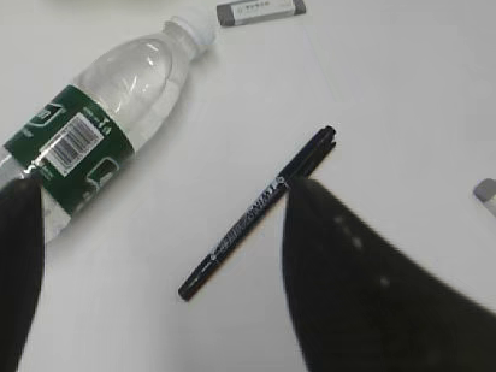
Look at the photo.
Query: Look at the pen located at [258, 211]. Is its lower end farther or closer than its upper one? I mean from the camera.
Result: closer
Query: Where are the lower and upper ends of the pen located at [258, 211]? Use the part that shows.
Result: [180, 296] and [333, 128]
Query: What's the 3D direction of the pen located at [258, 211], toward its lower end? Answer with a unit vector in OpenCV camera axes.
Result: (-0.66, 0.70, -0.26)
